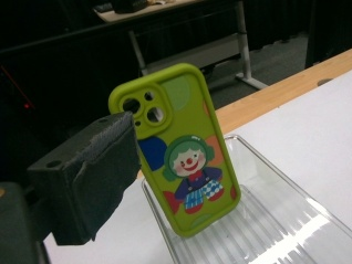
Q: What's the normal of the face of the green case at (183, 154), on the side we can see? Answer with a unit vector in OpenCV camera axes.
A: [0.27, 0.27, -0.92]
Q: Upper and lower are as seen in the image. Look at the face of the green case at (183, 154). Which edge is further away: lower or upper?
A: the lower edge
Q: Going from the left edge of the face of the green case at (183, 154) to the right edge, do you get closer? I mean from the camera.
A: no
